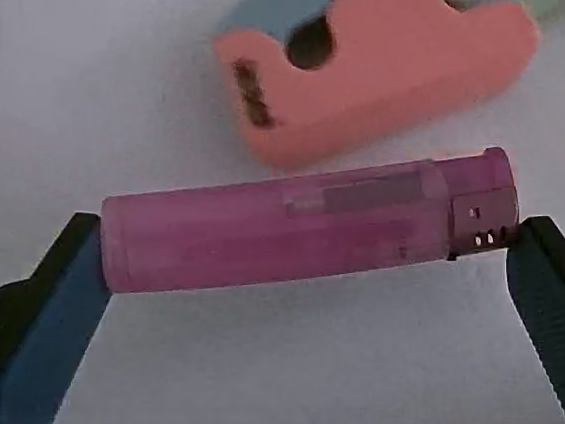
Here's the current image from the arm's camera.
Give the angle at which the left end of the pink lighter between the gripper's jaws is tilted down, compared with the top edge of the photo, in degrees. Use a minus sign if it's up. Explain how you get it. Ends: left [101, 254]; right [515, 189]
Result: 9
